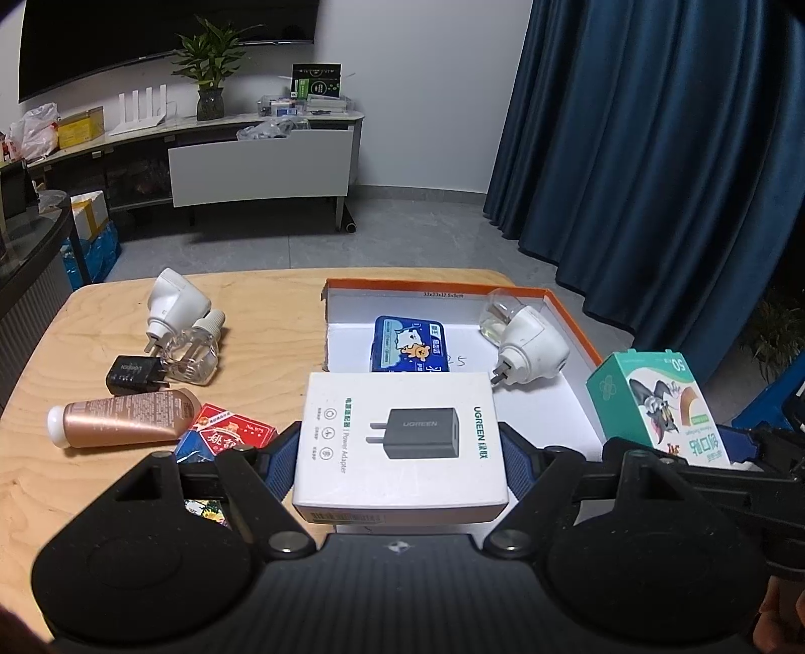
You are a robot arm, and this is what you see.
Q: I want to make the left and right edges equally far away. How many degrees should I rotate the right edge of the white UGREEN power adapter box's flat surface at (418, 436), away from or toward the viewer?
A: Turn it toward the viewer by 2°.
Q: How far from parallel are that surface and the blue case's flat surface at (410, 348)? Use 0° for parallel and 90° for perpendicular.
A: 10°.
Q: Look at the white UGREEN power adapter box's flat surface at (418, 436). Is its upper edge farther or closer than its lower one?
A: Farther.
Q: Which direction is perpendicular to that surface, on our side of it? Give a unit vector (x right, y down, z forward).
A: [0.00, -0.70, -0.72]
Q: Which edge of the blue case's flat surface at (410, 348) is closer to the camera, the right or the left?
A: The left edge.
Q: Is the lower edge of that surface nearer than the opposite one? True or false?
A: True.
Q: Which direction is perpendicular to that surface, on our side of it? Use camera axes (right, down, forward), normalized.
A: [0.13, -0.78, -0.62]
